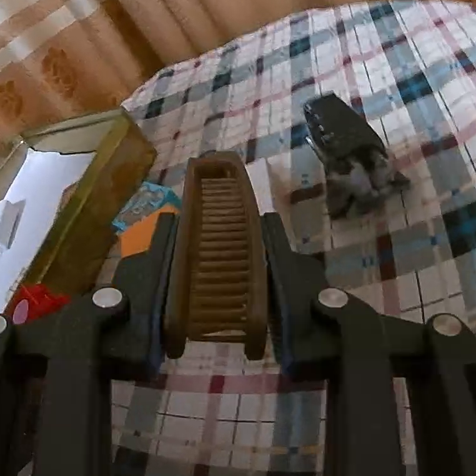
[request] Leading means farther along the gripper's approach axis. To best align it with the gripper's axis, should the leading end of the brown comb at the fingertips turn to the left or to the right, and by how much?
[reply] 0 deg
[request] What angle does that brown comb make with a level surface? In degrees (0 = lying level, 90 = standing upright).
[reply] 4 deg
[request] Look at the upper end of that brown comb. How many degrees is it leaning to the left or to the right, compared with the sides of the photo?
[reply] 0 deg
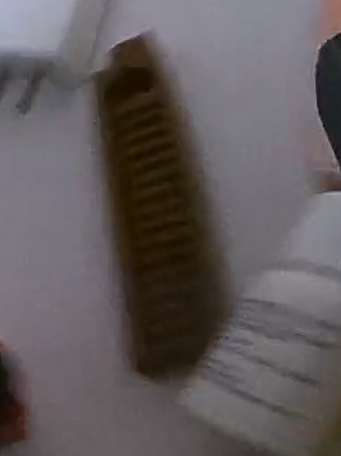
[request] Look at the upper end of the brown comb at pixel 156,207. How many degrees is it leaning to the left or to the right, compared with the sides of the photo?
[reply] 10 deg left
